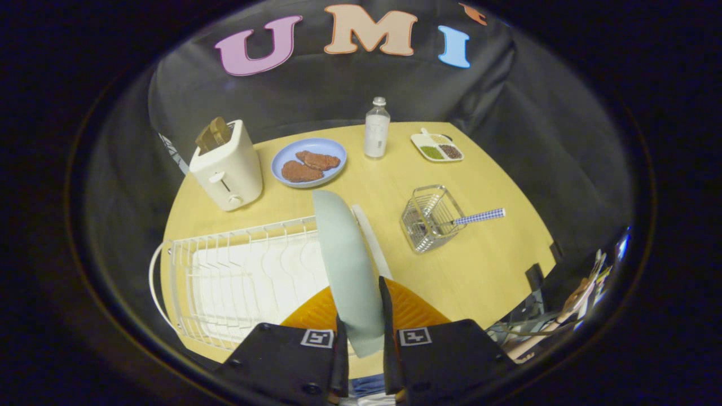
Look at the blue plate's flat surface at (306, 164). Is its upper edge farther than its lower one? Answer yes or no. yes
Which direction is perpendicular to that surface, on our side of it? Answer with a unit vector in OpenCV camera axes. [0.00, -0.57, -0.82]
